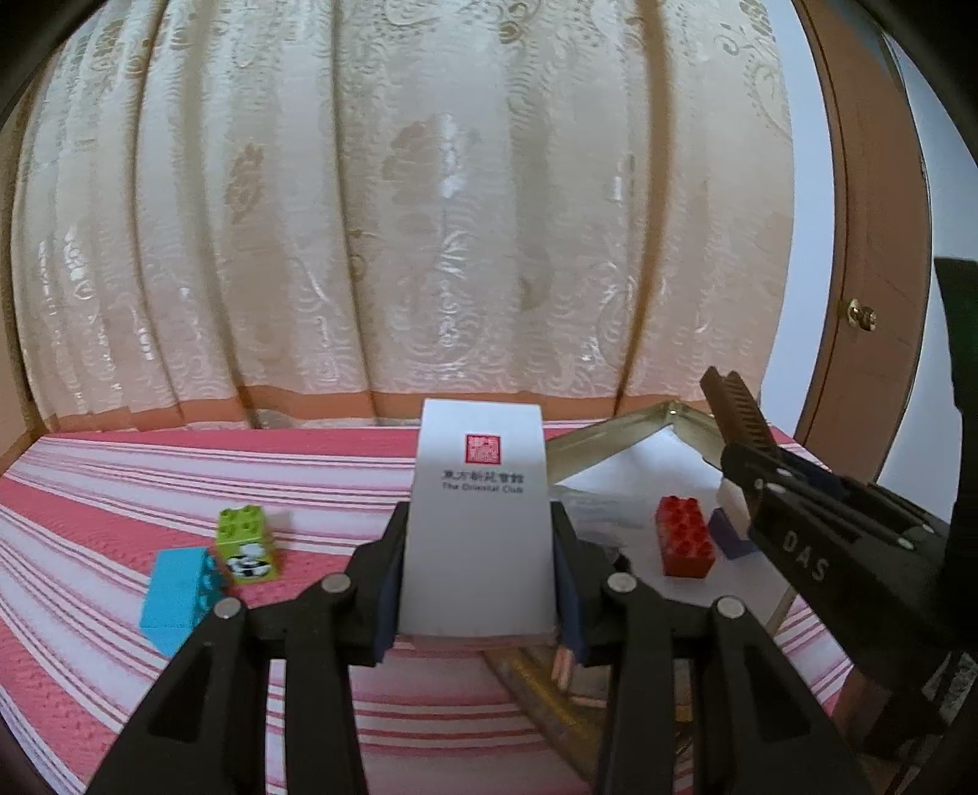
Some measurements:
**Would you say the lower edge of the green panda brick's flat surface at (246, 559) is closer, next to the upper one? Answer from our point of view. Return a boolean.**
False

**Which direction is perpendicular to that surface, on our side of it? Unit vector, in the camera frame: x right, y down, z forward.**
(0.43, 0.36, -0.83)

